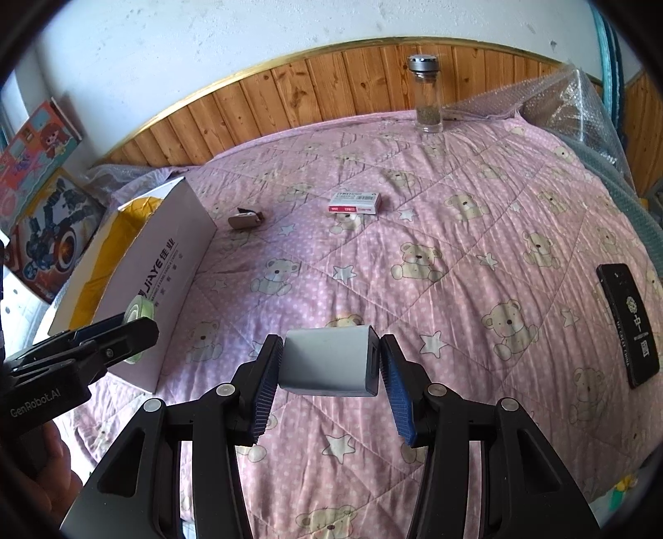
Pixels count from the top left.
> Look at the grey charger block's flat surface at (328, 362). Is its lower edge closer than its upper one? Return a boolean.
true
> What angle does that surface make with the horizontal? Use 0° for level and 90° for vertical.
9 degrees
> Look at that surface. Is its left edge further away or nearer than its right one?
further away
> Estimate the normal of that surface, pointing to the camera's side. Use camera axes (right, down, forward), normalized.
(-0.32, -0.50, -0.80)
